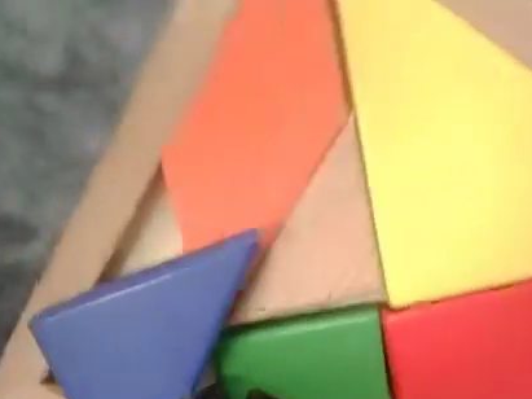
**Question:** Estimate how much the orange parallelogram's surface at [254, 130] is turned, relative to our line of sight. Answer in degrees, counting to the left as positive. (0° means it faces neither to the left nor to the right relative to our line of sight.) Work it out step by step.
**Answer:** Normal (right, down, forward): x=0.00, y=0.06, z=-1.00
Result: 1

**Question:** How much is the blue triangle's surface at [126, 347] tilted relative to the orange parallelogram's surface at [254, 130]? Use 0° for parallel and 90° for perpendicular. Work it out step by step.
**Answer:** Normal (right, down, forward): x=0.05, y=0.10, z=-0.99
Other normal: x=0.00, y=0.06, z=-1.00
Result: 4 degrees

